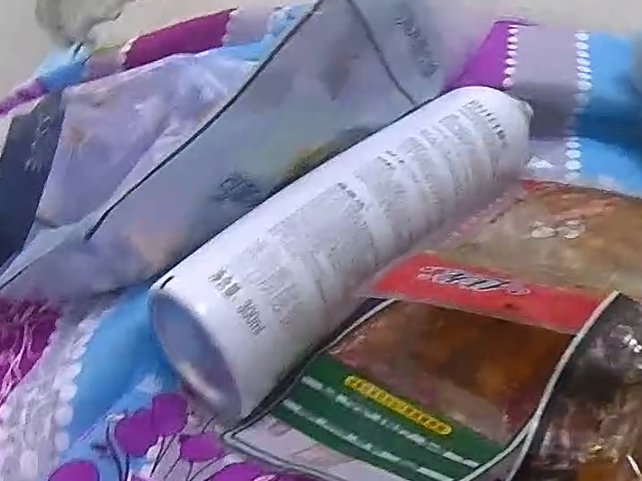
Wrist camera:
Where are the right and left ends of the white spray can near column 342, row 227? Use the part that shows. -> column 526, row 103 and column 175, row 370
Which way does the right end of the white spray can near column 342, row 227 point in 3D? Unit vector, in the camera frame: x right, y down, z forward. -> x=0.68, y=-0.49, z=0.55
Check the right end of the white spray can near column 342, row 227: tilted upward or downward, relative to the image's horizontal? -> Upward.
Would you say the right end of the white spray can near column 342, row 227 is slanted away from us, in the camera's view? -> Yes.
